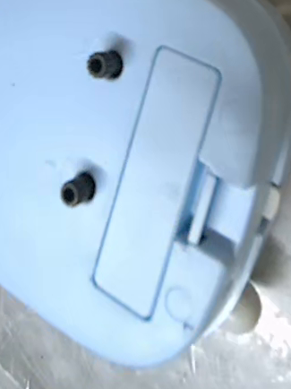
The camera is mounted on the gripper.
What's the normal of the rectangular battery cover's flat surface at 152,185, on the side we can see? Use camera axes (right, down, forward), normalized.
(-0.44, 0.26, -0.86)
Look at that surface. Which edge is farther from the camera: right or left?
The left edge
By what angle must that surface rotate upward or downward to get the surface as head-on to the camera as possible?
Turn it upward by 16 degrees
